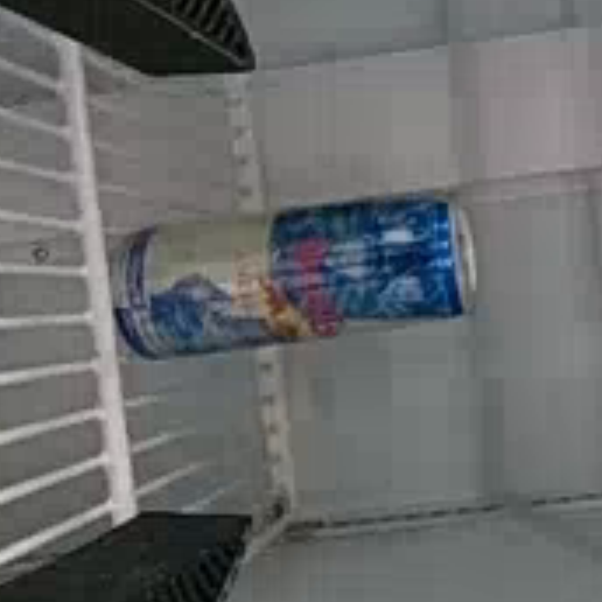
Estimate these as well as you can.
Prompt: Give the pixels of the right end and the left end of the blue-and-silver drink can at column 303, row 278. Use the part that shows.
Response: column 470, row 257 and column 114, row 301

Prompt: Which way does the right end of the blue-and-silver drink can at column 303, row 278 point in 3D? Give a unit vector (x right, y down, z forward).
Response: [0.93, -0.12, -0.34]

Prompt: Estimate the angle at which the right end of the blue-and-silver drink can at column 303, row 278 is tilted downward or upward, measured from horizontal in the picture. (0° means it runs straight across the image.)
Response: Upward by 7 degrees

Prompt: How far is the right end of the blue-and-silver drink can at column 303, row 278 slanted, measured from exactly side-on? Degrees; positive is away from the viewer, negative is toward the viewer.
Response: -20

